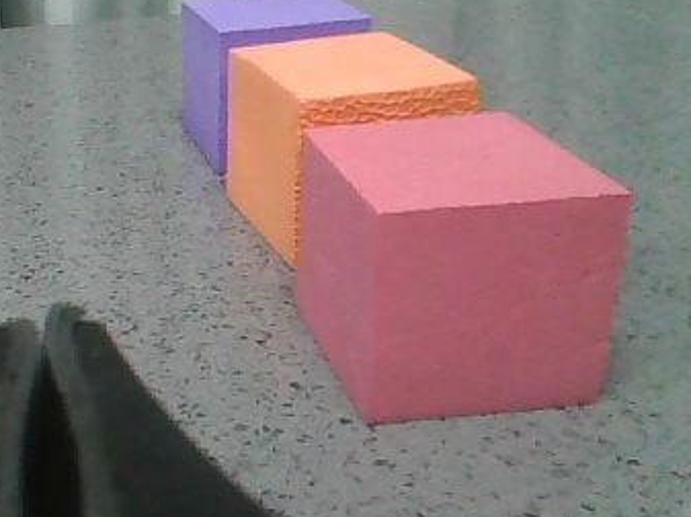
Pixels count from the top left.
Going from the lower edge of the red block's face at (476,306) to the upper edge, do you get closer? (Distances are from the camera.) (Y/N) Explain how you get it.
Normal (right, down, forward): [0.30, 0.45, -0.84]
Result: Y

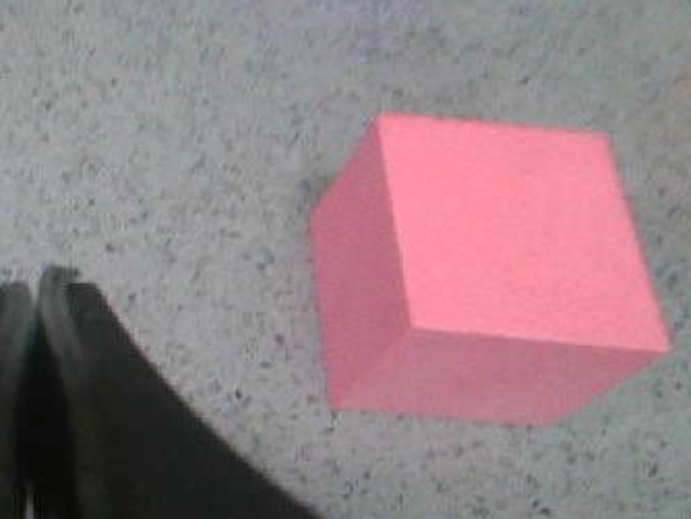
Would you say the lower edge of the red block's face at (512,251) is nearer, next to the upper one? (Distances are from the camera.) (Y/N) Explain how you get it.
Normal (right, down, forward): [0.31, -0.45, -0.84]
Result: Y

